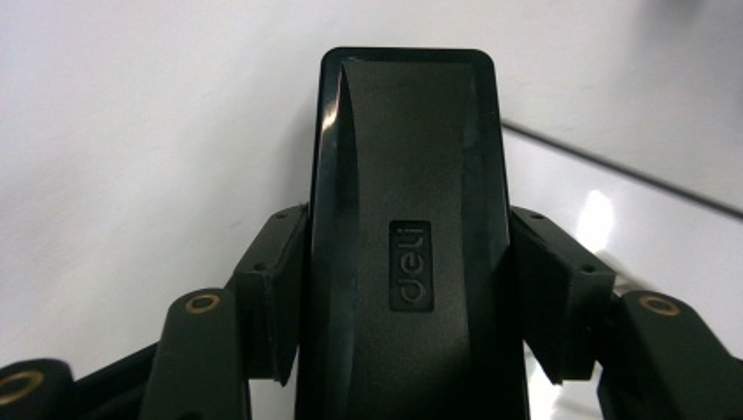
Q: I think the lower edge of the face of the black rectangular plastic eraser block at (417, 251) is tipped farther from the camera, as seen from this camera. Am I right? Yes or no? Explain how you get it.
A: Normal (right, down, forward): [0.02, -0.30, -0.95]
Result: no
